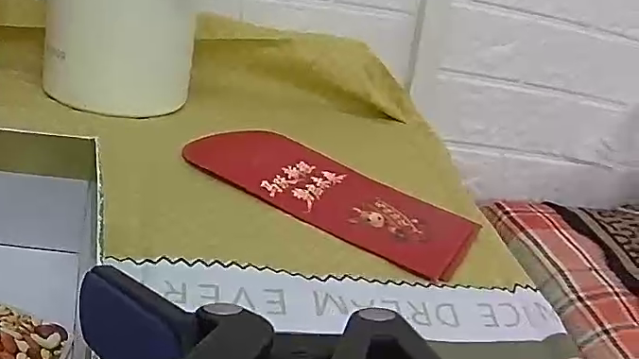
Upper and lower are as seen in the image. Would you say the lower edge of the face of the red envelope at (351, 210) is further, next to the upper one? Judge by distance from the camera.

nope

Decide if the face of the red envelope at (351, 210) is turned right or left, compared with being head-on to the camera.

right

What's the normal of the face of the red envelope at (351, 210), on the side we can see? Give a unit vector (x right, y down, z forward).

(0.22, -0.89, -0.40)

